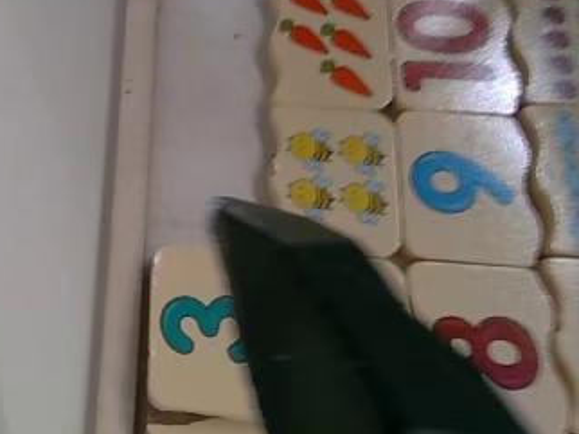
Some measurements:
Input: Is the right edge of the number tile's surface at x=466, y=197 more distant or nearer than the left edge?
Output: more distant
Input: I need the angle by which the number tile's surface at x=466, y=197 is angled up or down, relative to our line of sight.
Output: 21° up
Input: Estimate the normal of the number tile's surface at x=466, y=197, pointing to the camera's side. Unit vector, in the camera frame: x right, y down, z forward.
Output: x=0.22, y=-0.29, z=-0.93
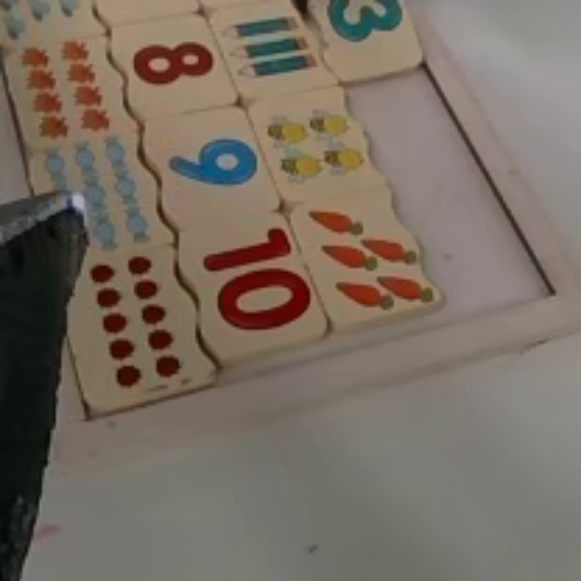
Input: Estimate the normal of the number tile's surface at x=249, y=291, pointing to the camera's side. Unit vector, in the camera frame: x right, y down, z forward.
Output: x=0.11, y=-0.54, z=-0.83
